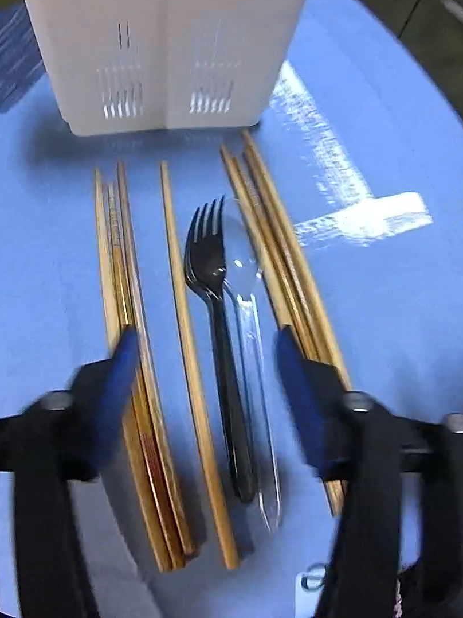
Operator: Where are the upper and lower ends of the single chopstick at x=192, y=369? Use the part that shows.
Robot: x=161, y=162 and x=230, y=569
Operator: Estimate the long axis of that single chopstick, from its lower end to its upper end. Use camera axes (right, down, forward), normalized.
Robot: x=-0.18, y=-0.97, z=0.17
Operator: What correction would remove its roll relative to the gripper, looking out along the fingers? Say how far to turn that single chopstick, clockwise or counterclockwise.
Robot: Turn it CW by 12°.
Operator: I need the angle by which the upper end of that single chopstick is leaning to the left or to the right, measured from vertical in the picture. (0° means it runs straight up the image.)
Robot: Left by 10°.
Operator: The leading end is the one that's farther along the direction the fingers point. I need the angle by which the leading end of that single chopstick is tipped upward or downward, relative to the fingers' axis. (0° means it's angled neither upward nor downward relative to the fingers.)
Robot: Up by 54°.
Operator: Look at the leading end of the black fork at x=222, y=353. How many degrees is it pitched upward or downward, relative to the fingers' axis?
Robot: Up by 55°.
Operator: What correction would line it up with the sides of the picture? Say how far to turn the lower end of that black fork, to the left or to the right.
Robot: Turn it left by 10°.
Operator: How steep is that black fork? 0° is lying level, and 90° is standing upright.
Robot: 1°.
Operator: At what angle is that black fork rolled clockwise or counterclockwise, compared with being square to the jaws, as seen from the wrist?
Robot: CCW by 12°.
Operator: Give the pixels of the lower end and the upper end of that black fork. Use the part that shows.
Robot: x=248, y=502 and x=195, y=201
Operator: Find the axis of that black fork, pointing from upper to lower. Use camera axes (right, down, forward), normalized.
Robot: x=0.18, y=0.97, z=-0.16
